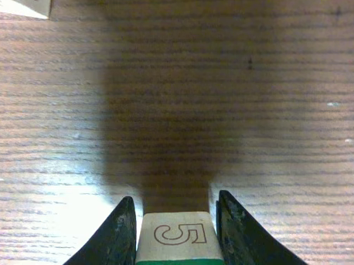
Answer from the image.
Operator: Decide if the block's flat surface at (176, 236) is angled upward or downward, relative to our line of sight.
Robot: upward
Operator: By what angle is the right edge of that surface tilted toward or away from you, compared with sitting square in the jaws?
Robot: toward me by 1°
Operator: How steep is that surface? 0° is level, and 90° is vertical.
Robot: 89°
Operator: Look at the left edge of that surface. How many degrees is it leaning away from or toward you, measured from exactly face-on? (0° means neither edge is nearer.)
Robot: 0°
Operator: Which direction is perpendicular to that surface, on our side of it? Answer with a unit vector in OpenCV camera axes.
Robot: (0.00, -0.98, -0.22)
